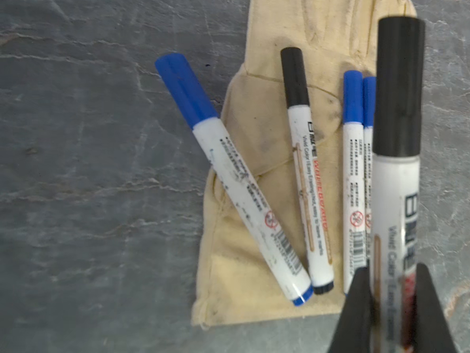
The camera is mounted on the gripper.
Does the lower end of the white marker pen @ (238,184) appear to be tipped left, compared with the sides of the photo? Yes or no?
No
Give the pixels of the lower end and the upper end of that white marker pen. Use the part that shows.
(305,301) and (165,55)
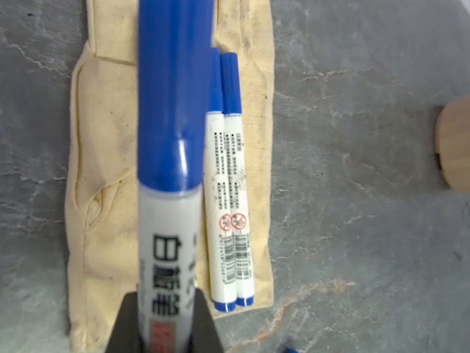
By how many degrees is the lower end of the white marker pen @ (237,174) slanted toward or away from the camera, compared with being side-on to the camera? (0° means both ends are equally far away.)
Away by 5 degrees
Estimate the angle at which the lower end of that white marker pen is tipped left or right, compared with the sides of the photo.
Right by 4 degrees
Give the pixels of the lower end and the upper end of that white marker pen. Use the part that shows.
(247,306) and (228,52)
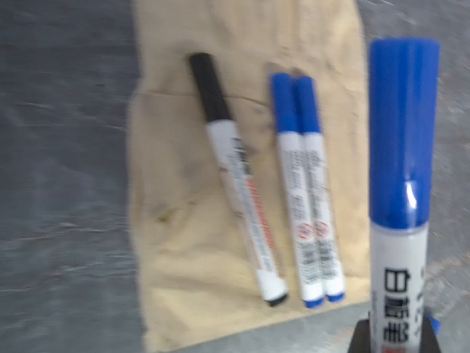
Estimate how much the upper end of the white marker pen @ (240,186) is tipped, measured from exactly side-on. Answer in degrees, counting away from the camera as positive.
2
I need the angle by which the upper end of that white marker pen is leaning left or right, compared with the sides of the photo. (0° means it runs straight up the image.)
Left by 18 degrees
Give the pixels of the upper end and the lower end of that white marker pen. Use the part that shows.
(198,53) and (278,304)
